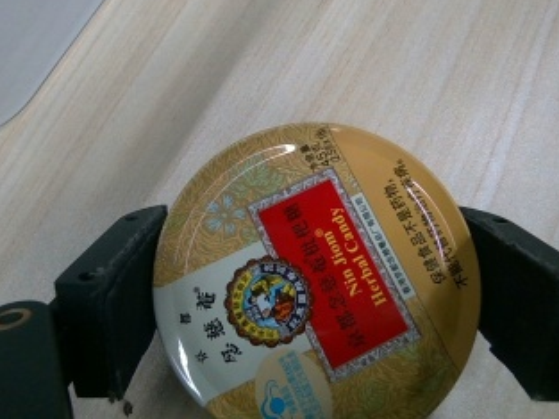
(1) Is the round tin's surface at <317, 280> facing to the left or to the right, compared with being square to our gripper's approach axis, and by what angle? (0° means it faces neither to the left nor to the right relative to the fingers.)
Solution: 2 degrees right
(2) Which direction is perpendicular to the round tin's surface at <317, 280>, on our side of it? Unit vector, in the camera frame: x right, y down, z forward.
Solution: (0.04, -0.18, -0.98)
